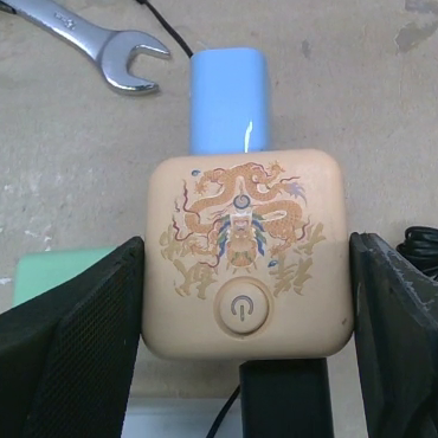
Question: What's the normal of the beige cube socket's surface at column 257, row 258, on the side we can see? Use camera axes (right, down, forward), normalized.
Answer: [-0.18, -0.19, -0.96]

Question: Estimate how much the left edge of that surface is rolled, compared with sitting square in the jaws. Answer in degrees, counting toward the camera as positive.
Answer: -4

